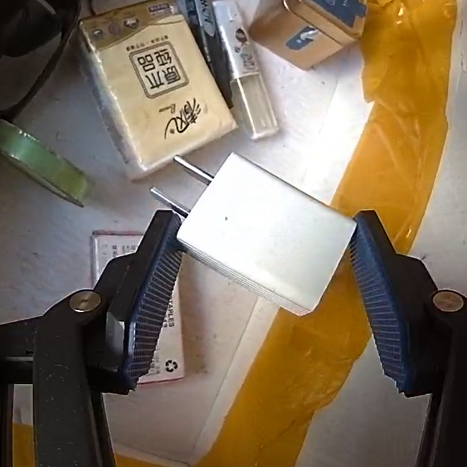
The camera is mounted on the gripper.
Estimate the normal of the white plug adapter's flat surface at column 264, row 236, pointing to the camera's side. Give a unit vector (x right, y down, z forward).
x=0.04, y=-0.18, z=-0.98
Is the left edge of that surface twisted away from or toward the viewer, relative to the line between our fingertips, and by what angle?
Toward the viewer by 5 degrees
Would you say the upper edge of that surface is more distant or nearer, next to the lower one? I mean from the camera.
More distant
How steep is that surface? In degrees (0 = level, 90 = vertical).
26 degrees
